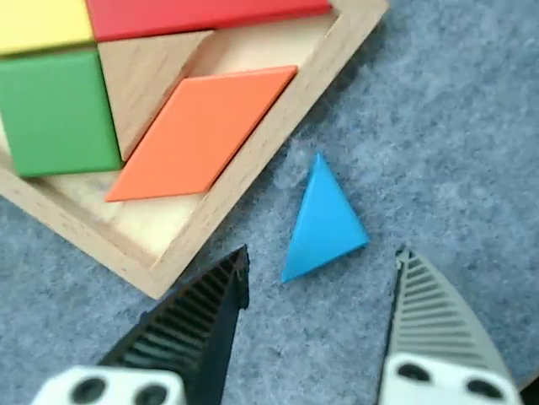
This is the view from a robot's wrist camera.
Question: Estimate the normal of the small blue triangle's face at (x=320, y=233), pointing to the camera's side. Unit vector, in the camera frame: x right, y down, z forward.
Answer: (-0.13, 0.23, -0.97)

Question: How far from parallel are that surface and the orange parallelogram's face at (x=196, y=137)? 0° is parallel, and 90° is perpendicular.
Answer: 7 degrees

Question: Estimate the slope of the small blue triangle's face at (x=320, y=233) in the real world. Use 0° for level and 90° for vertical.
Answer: 5 degrees

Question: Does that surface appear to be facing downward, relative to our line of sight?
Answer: yes

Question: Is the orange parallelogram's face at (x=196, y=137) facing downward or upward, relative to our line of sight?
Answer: downward

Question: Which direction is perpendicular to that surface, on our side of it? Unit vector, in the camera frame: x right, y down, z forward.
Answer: (-0.05, 0.30, -0.95)

